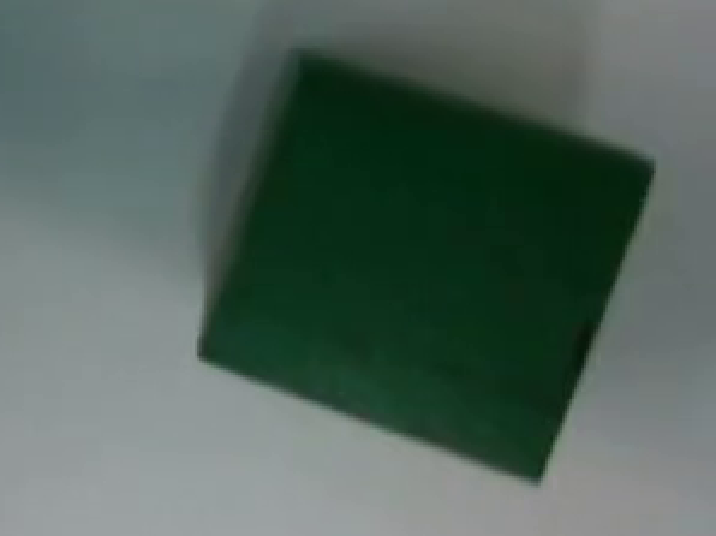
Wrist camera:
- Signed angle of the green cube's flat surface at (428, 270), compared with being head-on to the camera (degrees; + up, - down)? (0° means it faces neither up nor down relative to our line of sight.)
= -6
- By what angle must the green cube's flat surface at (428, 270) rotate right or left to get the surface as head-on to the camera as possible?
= Turn it 5 degrees left
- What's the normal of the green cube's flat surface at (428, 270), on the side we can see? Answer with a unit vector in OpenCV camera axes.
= x=0.05, y=0.10, z=-0.99
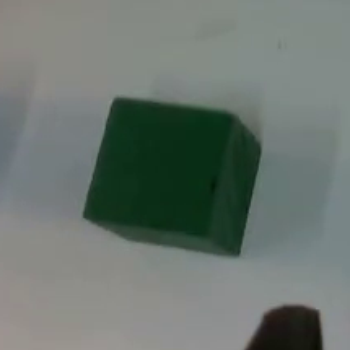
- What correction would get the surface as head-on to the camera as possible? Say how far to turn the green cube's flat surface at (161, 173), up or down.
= Turn it 15 degrees down
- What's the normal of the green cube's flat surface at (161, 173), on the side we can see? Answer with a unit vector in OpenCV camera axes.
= x=-0.33, y=-0.23, z=-0.92
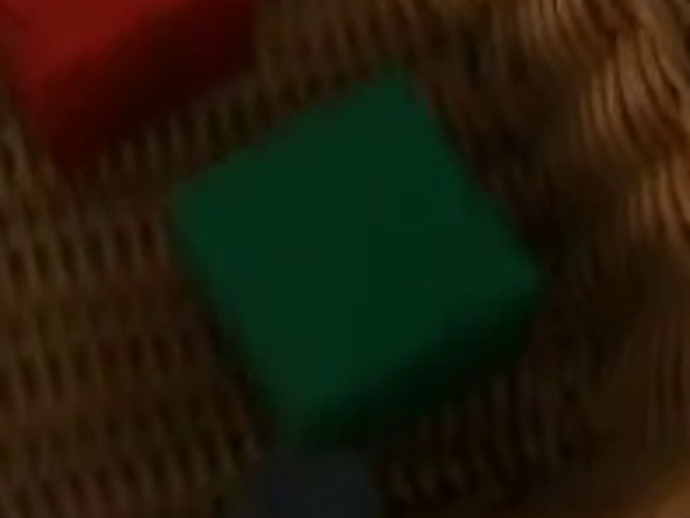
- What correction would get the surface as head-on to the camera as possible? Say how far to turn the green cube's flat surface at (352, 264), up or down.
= Turn it 21 degrees down
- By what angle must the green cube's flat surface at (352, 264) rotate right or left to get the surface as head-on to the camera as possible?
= Turn it 1 degree left
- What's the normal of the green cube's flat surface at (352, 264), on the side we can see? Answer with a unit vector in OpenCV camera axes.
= x=0.01, y=-0.35, z=-0.94
